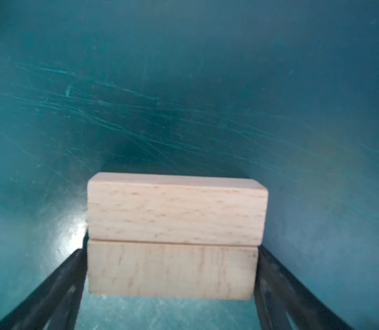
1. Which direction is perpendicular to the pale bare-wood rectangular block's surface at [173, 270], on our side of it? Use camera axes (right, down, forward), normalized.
x=0.15, y=0.21, z=-0.97
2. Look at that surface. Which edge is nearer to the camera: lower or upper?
The upper edge
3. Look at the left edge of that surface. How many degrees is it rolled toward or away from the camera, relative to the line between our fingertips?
0 degrees
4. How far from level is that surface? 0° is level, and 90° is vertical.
1 degree
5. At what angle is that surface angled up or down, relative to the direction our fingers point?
Up by 18 degrees
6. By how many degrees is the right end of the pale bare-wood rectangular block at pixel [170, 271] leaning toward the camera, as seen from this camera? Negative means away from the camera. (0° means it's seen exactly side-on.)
-6
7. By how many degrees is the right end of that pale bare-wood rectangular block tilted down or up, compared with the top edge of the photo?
Down by 4 degrees
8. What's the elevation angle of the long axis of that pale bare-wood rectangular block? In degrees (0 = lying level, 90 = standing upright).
0 degrees
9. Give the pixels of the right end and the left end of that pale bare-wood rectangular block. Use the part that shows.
[262, 277] and [83, 265]
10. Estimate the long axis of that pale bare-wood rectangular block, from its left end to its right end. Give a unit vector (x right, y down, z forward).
x=0.98, y=0.06, z=0.16
